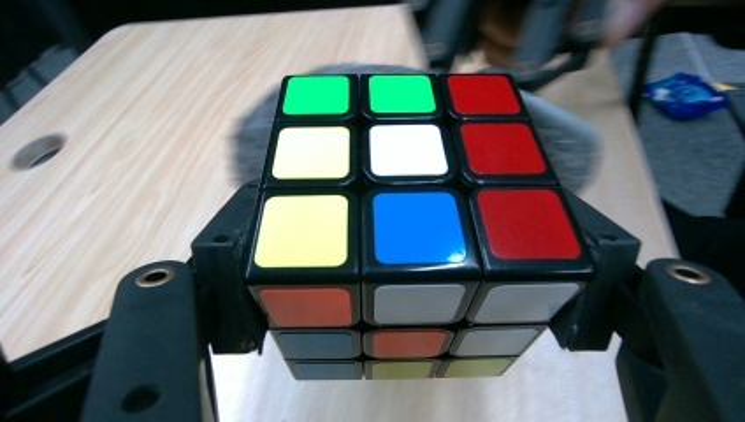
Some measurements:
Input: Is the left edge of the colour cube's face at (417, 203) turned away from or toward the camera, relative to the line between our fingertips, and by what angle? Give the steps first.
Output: Normal (right, down, forward): [0.01, -0.51, -0.86]
Line between the fingertips: [1.00, 0.00, 0.00]
Result: Toward by 1 degree
